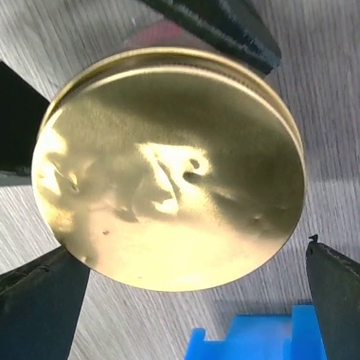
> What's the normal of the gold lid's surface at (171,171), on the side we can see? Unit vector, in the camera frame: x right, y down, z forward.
x=-0.07, y=0.52, z=-0.85
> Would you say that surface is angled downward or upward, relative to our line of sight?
downward
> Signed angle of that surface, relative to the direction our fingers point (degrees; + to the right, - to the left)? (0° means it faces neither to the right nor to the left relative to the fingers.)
-1
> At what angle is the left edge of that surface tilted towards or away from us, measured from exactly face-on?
6° away from us
